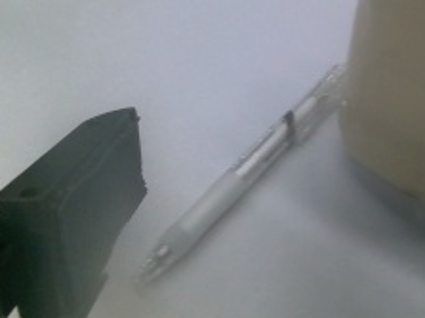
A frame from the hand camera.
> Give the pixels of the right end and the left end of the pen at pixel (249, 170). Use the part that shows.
(349, 72) and (139, 278)
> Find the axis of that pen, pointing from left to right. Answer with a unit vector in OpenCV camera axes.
x=0.69, y=-0.61, z=0.40
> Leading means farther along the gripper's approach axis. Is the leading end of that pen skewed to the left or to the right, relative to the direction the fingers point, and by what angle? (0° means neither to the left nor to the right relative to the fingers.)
Right by 41°
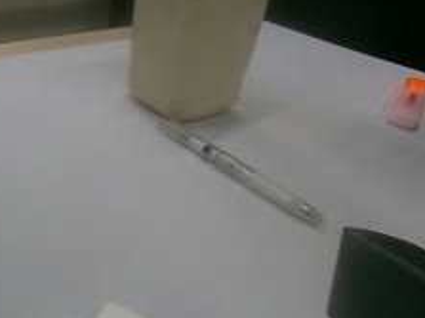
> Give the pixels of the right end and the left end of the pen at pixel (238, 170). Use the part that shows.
(322, 222) and (161, 122)
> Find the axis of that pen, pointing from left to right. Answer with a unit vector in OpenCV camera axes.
x=0.73, y=0.48, z=-0.49
